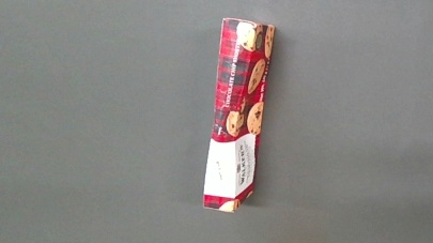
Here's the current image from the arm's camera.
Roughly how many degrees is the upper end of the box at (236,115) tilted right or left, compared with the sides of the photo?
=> 7 degrees right
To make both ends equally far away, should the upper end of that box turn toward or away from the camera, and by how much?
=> Turn it 14 degrees away from the camera
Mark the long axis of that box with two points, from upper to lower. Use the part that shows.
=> (248,20) and (224,210)
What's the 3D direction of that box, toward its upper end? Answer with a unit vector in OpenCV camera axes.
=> (0.11, -0.96, -0.25)
